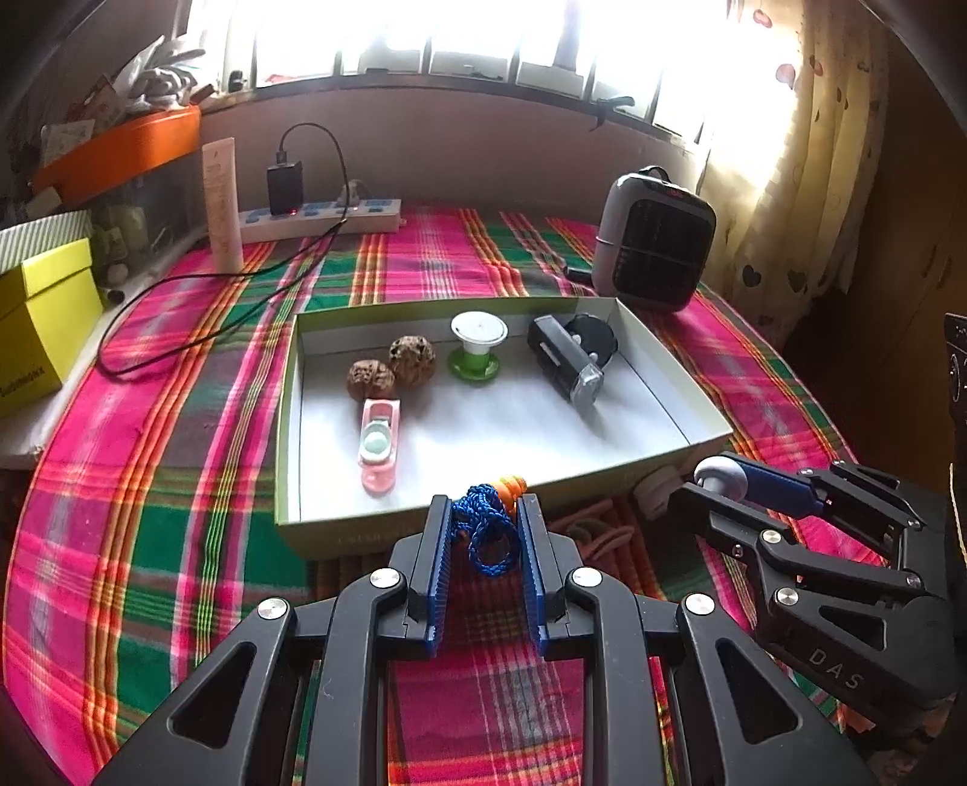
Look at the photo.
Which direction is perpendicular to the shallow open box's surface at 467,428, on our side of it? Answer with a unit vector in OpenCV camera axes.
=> (0.14, -0.71, -0.69)
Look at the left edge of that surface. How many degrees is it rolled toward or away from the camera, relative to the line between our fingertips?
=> 7° toward the camera
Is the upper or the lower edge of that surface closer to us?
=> The lower edge
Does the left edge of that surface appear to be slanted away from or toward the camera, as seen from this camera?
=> Toward the camera
